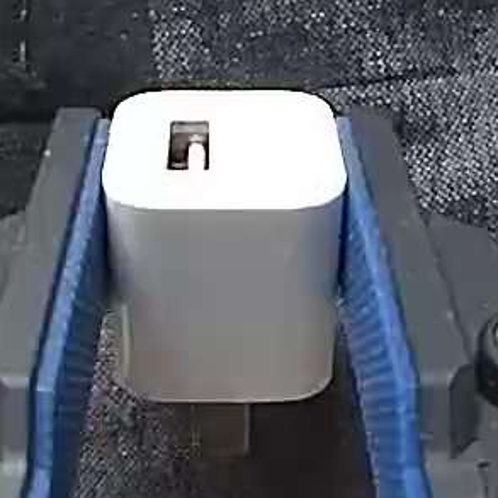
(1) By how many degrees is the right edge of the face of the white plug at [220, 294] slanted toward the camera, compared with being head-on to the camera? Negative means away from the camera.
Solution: 2
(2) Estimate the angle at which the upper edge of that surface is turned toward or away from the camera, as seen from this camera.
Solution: toward the camera by 42°
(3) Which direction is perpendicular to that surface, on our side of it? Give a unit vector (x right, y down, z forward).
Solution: [0.00, 0.64, -0.77]
